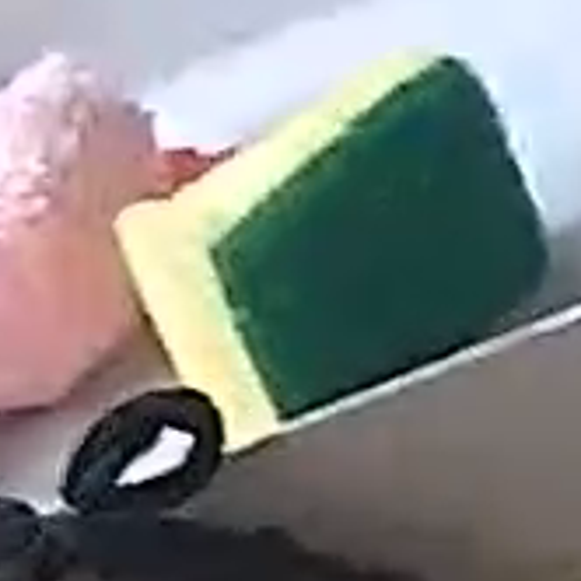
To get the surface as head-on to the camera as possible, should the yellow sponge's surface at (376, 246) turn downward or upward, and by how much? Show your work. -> Normal (right, down, forward): x=0.56, y=0.02, z=-0.83
Result: 0°
